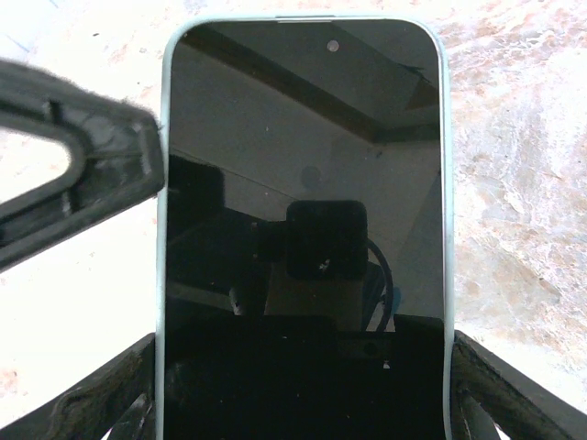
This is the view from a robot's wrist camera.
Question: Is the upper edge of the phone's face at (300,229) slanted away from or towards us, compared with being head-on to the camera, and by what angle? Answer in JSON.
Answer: {"direction": "away", "degrees": 2}

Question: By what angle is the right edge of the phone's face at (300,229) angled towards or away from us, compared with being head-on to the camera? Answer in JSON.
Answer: {"direction": "none", "degrees": 0}

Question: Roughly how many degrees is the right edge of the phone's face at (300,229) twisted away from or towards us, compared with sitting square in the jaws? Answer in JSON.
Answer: {"direction": "none", "degrees": 0}

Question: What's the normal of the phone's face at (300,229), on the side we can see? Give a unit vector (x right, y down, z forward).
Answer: (-0.03, -0.06, -1.00)

